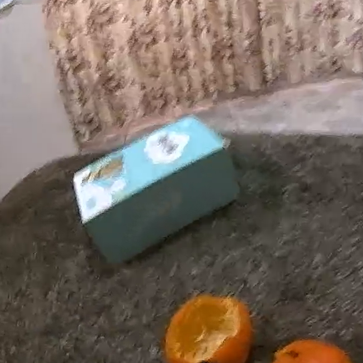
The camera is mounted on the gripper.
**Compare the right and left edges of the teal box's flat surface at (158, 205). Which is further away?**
Right

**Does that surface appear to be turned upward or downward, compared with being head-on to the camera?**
Down

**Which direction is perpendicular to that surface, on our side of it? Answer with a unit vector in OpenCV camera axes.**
(0.32, 0.35, -0.88)

